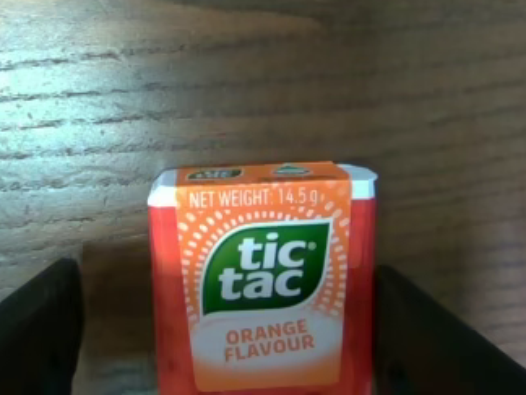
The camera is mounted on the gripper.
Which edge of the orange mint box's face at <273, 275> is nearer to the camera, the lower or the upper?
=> Upper
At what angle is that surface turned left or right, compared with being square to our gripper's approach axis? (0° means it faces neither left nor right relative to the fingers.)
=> Right by 7 degrees
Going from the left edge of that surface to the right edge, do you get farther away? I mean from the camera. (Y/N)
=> Y
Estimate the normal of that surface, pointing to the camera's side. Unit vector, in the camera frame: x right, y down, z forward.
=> (0.14, 0.20, -0.97)
